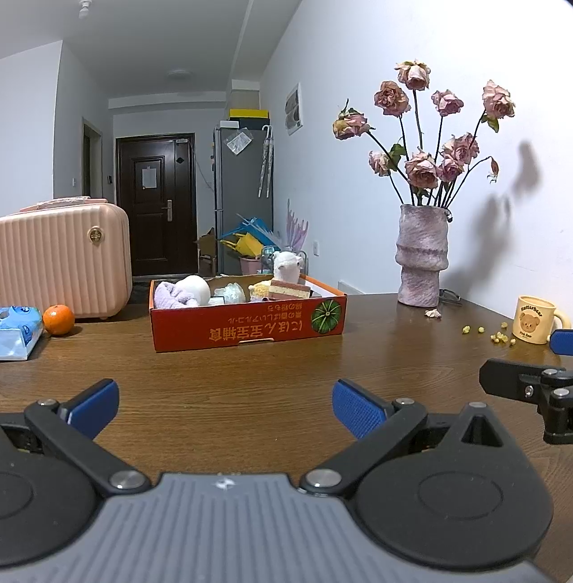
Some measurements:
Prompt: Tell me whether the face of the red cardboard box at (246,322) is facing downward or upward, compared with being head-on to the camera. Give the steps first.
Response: Normal (right, down, forward): (0.36, 0.28, -0.89)
Result: down

